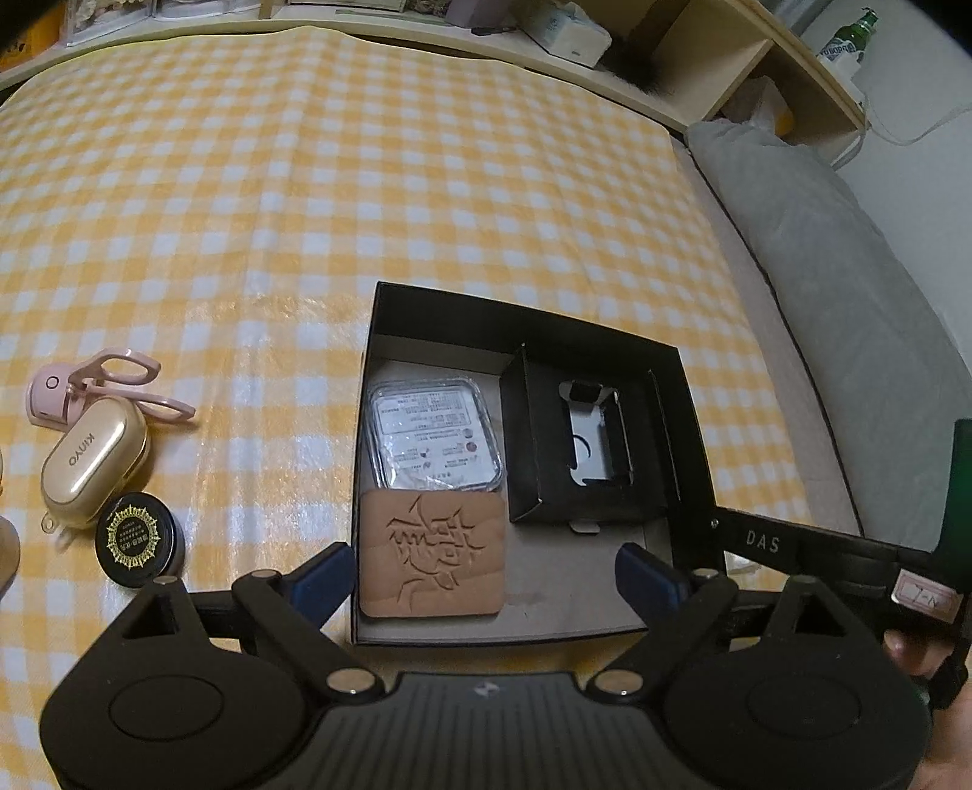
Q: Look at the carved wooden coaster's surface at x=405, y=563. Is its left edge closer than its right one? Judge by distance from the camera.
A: yes
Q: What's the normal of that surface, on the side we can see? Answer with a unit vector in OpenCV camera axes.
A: (0.35, -0.31, -0.88)
